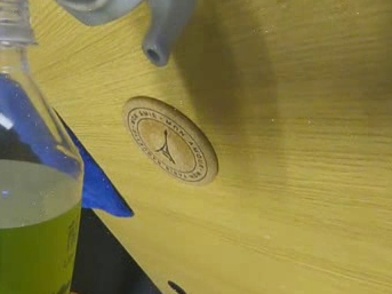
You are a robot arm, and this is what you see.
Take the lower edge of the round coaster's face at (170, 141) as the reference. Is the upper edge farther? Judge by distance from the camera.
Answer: no
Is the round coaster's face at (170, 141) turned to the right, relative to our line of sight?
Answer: no
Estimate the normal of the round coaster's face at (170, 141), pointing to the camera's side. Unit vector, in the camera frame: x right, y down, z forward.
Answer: x=-0.51, y=0.67, z=-0.54
